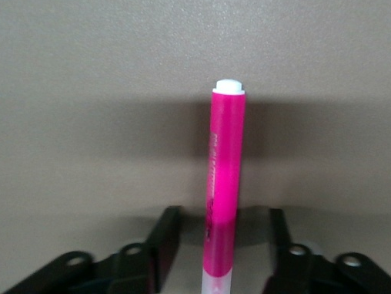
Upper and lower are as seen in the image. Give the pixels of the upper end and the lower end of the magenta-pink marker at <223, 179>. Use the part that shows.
<229, 79> and <215, 293>
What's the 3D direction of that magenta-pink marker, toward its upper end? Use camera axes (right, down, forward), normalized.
[0.03, -0.94, -0.35]
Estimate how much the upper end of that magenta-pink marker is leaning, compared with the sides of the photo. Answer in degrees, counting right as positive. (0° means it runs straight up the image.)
4
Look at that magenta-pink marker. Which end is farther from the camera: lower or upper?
the lower end
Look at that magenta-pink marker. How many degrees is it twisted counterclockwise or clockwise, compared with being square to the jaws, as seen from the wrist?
5 deg clockwise
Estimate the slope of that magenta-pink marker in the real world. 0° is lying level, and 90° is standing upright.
4 deg
